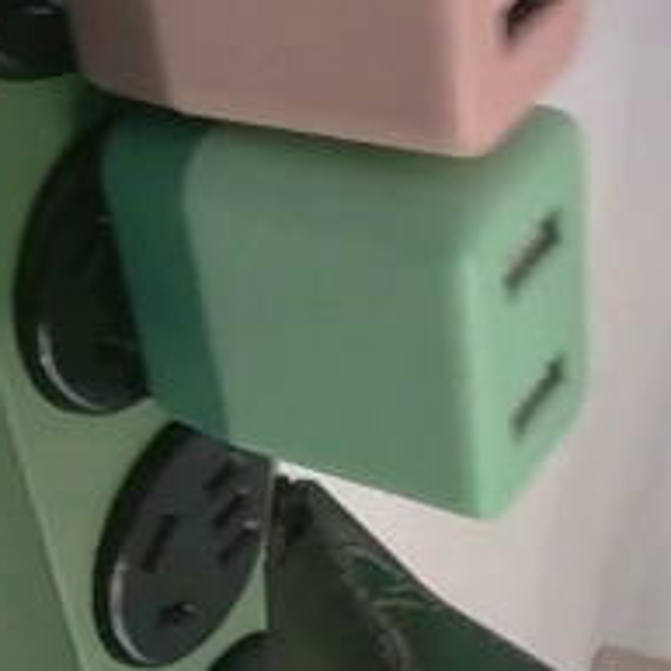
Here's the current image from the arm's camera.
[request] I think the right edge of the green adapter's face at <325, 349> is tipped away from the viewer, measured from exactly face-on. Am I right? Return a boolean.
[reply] False
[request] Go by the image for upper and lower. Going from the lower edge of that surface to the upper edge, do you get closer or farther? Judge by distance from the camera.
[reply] Closer
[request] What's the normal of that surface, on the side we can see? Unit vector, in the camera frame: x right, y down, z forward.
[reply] x=-0.48, y=0.58, z=-0.66
